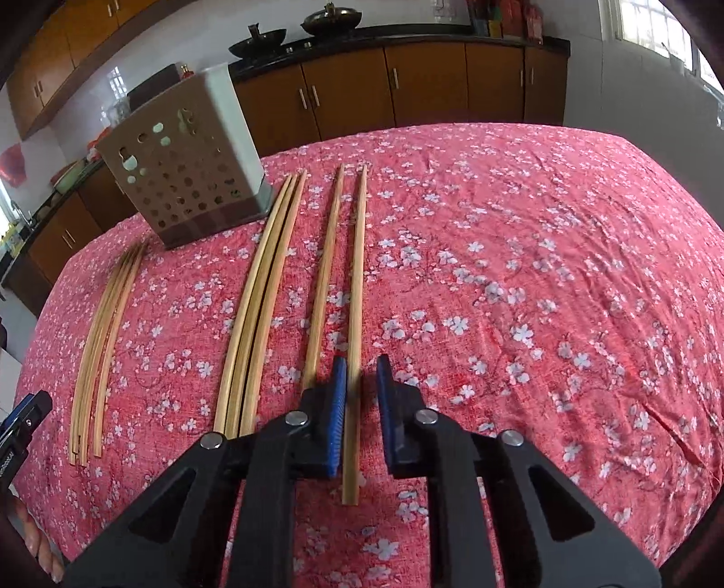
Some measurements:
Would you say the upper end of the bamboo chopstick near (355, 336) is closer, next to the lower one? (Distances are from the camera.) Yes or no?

no

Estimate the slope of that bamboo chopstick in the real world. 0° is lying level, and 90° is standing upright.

1 degree

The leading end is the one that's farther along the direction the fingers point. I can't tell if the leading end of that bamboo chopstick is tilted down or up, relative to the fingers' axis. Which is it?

up

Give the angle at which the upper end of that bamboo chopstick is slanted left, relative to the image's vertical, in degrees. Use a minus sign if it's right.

-2

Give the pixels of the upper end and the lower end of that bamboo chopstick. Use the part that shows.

(362, 165) and (349, 505)

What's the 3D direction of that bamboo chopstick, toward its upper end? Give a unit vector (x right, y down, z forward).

[0.02, -0.80, 0.60]

